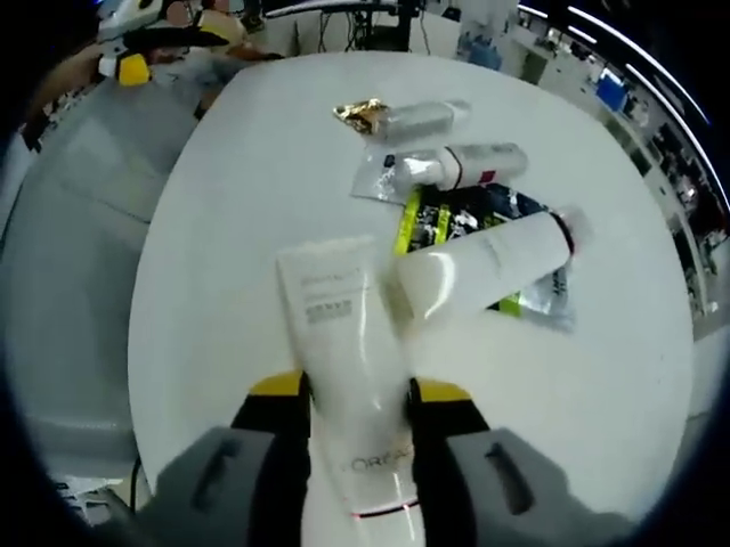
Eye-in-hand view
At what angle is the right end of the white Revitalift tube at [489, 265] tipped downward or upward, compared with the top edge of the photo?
up by 21 deg
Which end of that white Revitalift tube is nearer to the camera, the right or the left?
left
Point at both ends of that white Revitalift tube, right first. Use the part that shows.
[570, 232] and [404, 295]
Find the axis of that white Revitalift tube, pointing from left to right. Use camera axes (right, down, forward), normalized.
(0.95, -0.29, 0.09)
